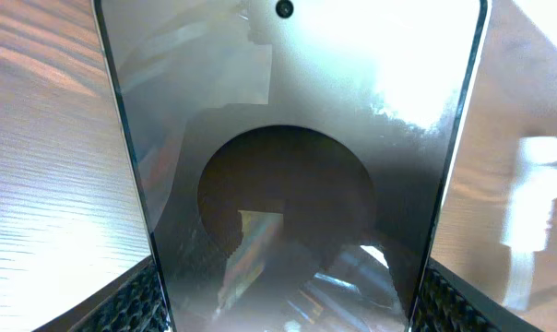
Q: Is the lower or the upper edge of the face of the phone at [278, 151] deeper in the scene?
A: The lower edge.
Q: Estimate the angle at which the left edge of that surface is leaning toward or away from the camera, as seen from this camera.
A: 6° away from the camera.
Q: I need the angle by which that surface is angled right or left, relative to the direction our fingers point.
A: 2° left.
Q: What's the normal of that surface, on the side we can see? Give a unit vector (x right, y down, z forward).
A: x=-0.09, y=0.43, z=-0.90
